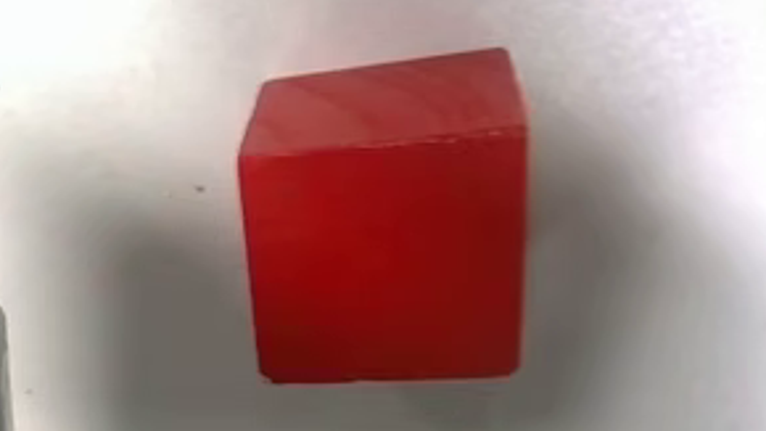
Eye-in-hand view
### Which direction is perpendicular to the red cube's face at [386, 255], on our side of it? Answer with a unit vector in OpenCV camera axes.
(0.02, 0.36, -0.93)

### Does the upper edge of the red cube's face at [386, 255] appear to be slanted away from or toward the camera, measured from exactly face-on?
toward

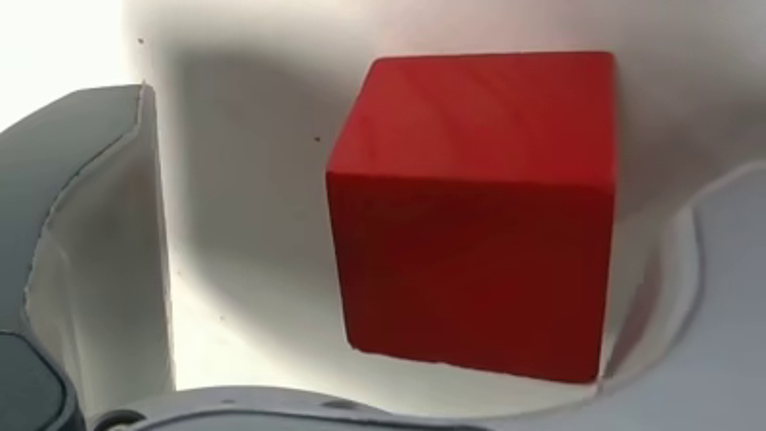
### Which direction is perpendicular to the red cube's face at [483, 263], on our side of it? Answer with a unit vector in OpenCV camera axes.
(-0.19, 0.58, -0.79)

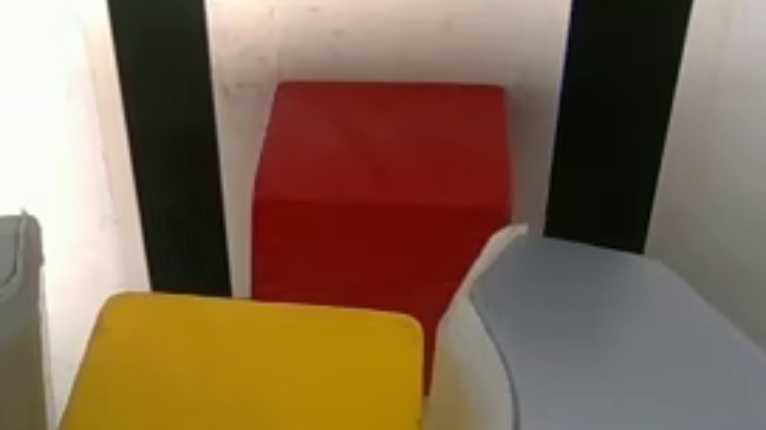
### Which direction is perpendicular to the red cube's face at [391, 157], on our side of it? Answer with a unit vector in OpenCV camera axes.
(0.07, -0.80, -0.60)

